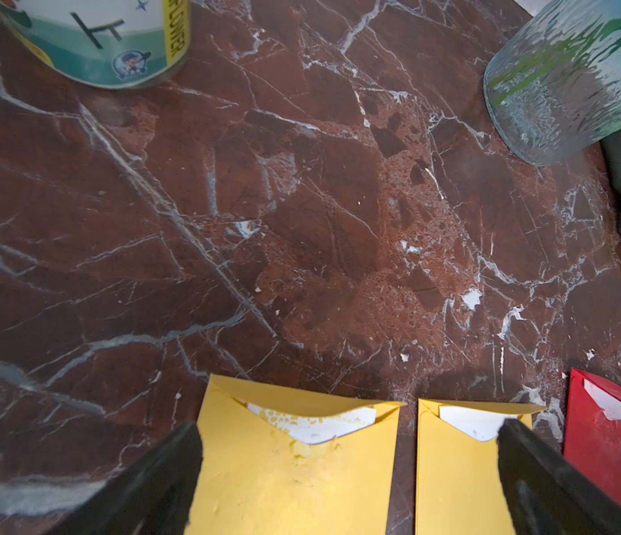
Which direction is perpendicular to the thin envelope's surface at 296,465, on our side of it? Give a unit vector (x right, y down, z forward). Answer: x=0.31, y=-0.19, z=-0.93
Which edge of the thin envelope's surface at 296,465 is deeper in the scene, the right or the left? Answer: Right
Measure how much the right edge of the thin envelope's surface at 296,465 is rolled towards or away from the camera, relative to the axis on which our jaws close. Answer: 25° away
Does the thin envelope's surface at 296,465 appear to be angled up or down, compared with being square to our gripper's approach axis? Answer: Up
